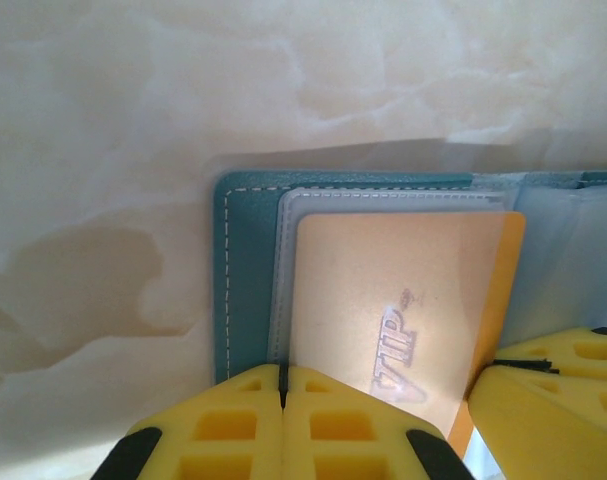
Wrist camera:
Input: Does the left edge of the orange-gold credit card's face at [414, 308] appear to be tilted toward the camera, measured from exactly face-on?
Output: Yes.
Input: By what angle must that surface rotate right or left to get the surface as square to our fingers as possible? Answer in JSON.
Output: {"turn": "left", "degrees": 12}
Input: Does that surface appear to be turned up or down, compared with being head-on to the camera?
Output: Down.
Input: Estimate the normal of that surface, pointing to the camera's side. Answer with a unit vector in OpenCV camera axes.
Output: (0.25, 0.31, -0.92)
